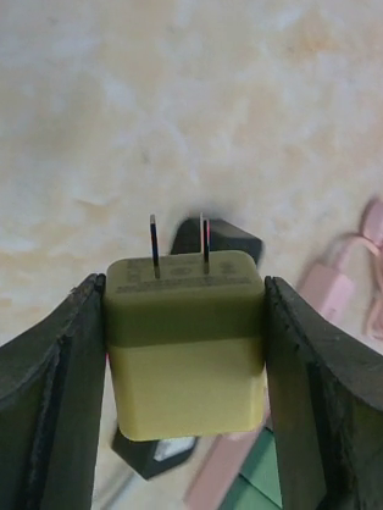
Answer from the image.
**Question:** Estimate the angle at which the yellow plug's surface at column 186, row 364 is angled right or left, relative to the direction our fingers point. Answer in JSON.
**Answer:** {"direction": "right", "degrees": 4}

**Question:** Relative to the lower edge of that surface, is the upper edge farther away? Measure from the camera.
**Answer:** No

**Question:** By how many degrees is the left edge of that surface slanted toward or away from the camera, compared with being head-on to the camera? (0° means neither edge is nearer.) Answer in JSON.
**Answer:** {"direction": "toward", "degrees": 5}

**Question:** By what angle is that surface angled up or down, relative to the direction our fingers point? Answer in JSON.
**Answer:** {"direction": "up", "degrees": 28}

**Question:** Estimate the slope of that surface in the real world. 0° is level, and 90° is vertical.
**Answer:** 41 deg

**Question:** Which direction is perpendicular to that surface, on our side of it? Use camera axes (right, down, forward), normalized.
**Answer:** [0.07, 0.44, -0.90]

